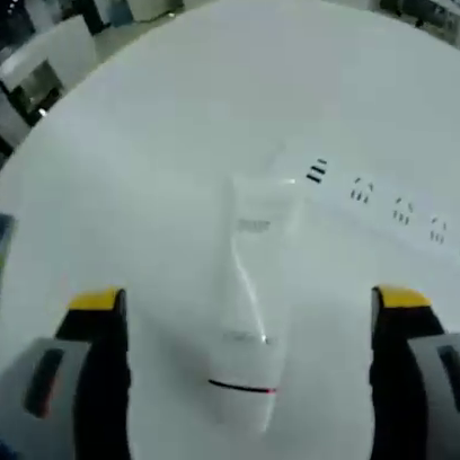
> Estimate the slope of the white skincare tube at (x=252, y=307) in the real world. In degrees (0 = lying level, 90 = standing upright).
0 deg.
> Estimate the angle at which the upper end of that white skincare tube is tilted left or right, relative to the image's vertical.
6 deg right.
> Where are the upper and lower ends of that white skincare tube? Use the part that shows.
(x=263, y=177) and (x=238, y=431)
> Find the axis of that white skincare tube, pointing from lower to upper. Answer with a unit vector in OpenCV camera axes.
x=0.13, y=-0.94, z=0.32
